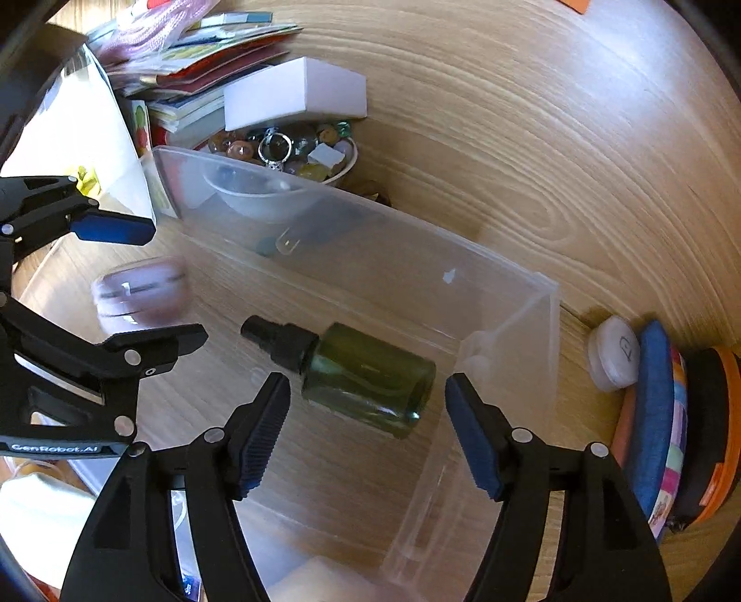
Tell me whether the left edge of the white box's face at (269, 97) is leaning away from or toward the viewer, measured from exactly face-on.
away

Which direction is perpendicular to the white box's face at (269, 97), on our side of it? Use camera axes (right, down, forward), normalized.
x=-0.44, y=0.54, z=-0.72

